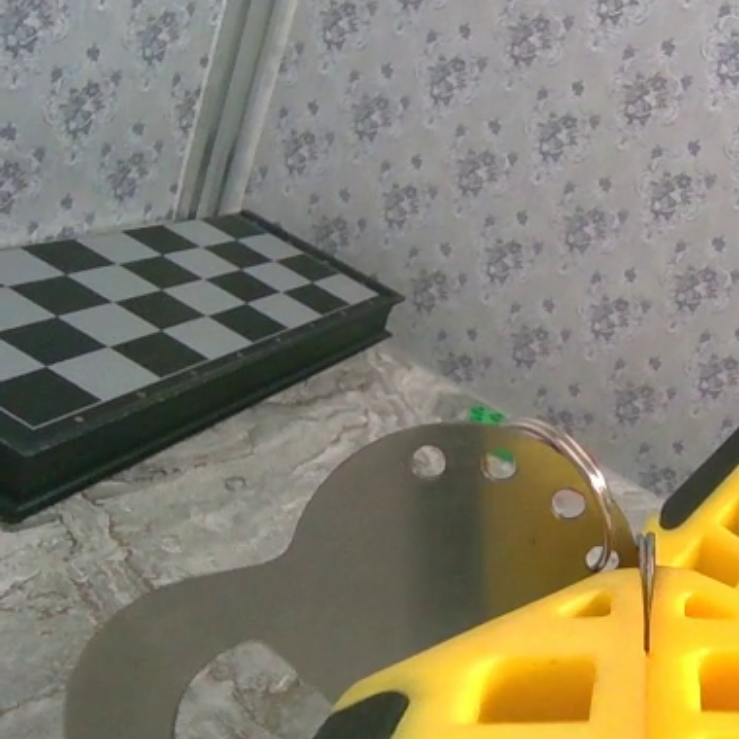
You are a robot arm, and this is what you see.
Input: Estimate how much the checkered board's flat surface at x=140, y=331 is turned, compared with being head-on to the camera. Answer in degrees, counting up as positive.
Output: 58
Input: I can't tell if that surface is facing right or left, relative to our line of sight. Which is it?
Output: right
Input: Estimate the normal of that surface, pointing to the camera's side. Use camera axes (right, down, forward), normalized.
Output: x=0.28, y=-0.82, z=-0.50
